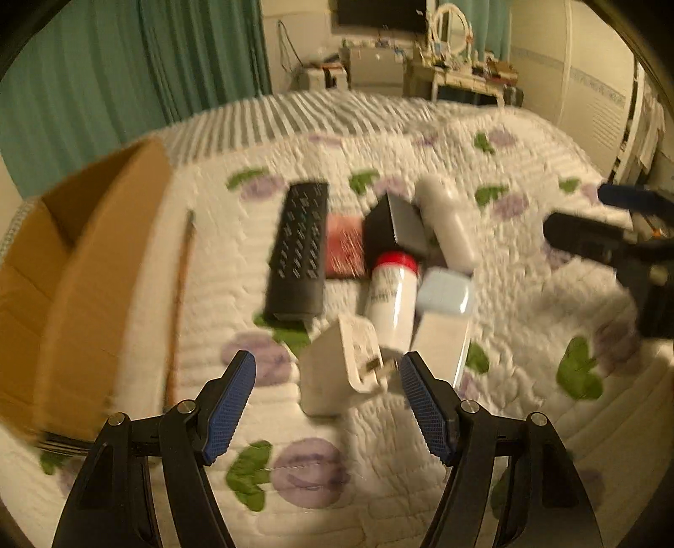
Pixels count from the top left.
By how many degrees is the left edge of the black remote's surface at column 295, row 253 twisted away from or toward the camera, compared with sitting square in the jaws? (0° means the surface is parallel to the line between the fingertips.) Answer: away by 4 degrees
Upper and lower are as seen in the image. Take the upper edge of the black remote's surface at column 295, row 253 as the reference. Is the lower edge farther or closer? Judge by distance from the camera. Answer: closer
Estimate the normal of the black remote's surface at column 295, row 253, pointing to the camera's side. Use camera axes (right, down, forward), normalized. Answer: (-0.01, -0.54, -0.84)
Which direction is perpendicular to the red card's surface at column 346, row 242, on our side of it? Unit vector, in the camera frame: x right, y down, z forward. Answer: (0.09, -0.52, -0.85)
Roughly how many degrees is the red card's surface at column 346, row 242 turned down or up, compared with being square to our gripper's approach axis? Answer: up by 44 degrees
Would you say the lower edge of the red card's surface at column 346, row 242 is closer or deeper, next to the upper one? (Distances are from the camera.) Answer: closer
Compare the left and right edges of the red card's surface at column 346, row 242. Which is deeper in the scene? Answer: right
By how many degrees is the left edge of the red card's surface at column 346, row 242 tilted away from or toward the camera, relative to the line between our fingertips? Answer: toward by 2 degrees
